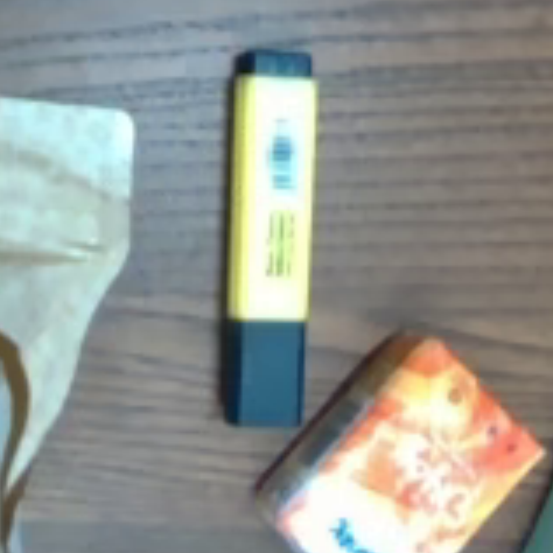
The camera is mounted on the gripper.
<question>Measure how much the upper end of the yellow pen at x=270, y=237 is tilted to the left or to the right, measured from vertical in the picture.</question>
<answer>Right by 2 degrees</answer>
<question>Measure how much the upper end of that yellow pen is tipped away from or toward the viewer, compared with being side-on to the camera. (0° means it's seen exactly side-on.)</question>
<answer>Toward by 2 degrees</answer>
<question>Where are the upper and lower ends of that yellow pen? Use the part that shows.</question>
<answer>x=277, y=51 and x=262, y=426</answer>
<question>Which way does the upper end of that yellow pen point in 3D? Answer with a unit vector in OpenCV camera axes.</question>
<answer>x=0.05, y=-1.00, z=-0.06</answer>
